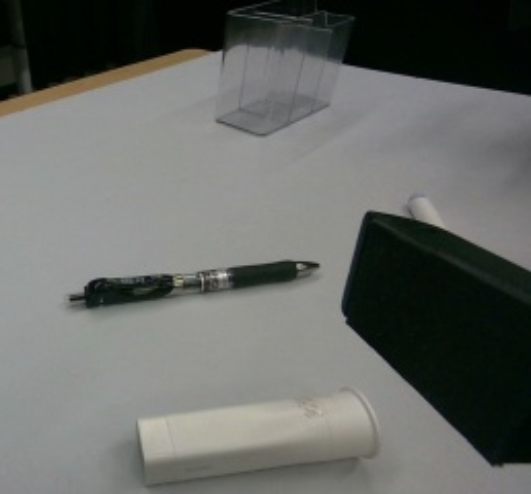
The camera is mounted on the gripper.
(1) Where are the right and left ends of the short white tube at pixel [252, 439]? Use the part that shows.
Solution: [378, 421] and [140, 455]
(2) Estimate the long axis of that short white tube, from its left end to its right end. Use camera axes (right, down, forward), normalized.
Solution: (0.93, -0.14, 0.35)
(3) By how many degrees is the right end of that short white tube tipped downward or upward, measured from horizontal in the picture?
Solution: 8 degrees up
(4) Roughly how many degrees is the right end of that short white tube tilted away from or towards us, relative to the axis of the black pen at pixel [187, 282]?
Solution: 6 degrees towards
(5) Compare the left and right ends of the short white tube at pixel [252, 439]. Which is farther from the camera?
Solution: right
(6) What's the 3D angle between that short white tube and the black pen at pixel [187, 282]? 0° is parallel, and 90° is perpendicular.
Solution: 6 degrees
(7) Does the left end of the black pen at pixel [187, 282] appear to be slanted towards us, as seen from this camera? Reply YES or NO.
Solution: YES
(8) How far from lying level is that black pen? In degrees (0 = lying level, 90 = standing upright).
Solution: 2 degrees
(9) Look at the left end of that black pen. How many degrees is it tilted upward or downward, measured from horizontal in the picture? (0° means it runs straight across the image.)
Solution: 6 degrees down
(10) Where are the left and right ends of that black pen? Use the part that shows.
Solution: [68, 295] and [318, 268]
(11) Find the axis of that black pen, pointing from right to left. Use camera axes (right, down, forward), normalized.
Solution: (-0.89, 0.10, -0.44)
